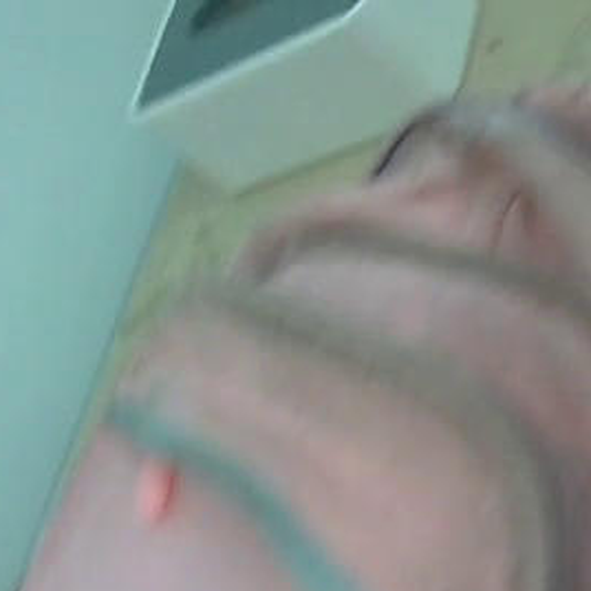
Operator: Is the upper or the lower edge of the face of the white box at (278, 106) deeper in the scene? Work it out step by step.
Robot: Normal (right, down, forward): [-0.26, 0.83, -0.50]
Result: the lower edge
